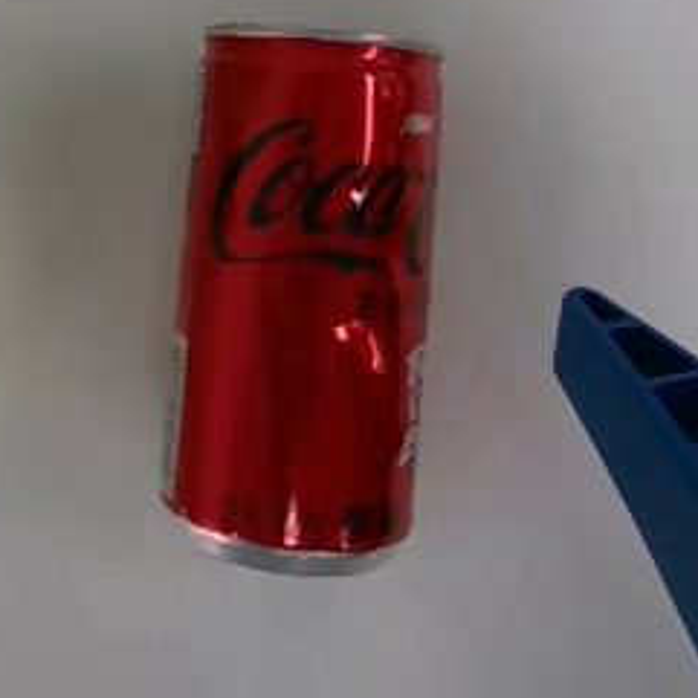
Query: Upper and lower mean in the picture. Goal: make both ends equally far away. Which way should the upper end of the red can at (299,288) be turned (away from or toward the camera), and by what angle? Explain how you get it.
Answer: Ends: upper (310,31); lower (286,571)
Axis, lower to upper (right, down, forward): x=0.06, y=-0.99, z=-0.16
Result: Turn it away from the camera by 7 degrees
